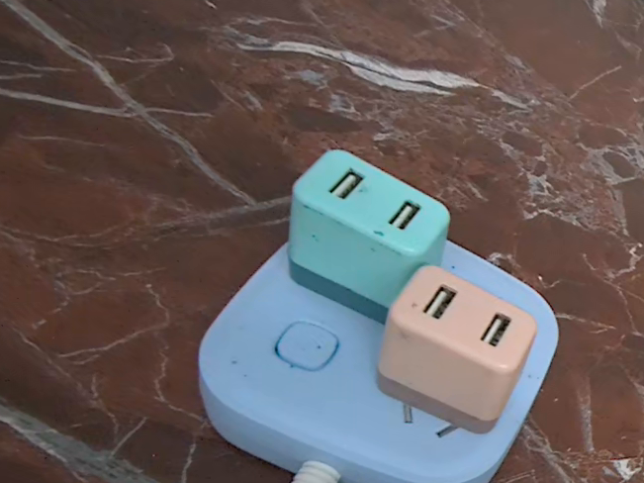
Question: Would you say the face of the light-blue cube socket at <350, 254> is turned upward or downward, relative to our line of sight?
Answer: Downward.

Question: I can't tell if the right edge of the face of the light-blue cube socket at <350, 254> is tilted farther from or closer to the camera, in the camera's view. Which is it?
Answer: Closer to the camera.

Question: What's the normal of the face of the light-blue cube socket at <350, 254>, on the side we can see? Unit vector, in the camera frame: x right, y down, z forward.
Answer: (-0.53, 0.62, -0.57)

